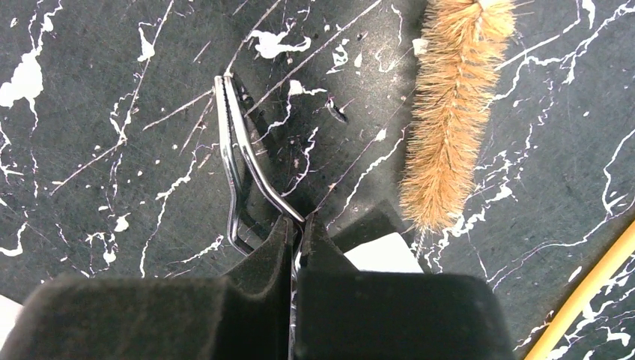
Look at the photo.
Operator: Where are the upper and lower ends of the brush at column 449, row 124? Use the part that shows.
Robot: column 473, row 0 and column 428, row 231
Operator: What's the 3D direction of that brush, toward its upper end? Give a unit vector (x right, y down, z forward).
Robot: x=-0.01, y=-0.88, z=-0.47
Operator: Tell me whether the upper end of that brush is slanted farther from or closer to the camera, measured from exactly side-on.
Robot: Closer to the camera
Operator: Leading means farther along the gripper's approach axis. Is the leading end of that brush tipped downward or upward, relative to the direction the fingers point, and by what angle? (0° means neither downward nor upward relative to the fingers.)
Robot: 69° upward
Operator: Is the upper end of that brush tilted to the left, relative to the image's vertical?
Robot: No
